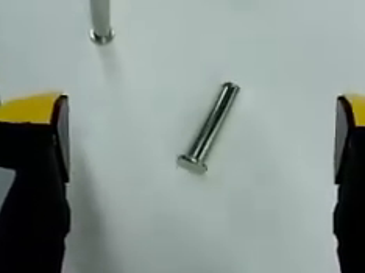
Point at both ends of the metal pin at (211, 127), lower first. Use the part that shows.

(188, 170) and (232, 83)

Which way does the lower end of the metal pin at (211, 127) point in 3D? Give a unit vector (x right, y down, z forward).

(-0.45, 0.85, -0.27)

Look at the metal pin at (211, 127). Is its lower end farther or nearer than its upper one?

Nearer.

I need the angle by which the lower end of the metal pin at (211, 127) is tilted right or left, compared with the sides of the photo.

27 degrees left.

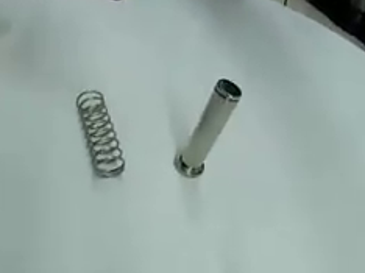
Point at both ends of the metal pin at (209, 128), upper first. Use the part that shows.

(232, 82) and (183, 174)

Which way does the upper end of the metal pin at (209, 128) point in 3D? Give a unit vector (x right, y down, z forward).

(0.32, -0.65, -0.68)

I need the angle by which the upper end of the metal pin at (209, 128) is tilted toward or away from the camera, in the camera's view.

41 degrees toward the camera.

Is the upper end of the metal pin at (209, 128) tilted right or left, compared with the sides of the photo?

Right.

